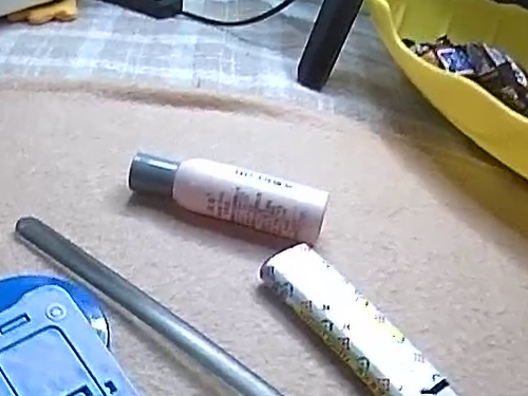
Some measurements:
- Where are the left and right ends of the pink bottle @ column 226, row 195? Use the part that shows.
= column 128, row 171 and column 323, row 224
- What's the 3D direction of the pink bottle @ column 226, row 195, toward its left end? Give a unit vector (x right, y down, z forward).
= [-0.95, -0.26, 0.16]
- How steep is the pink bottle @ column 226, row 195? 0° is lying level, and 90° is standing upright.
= 4°.
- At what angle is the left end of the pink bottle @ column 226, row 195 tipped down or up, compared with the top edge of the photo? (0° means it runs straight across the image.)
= Up by 15°.
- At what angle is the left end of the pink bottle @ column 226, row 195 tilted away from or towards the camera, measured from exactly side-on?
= Away by 12°.
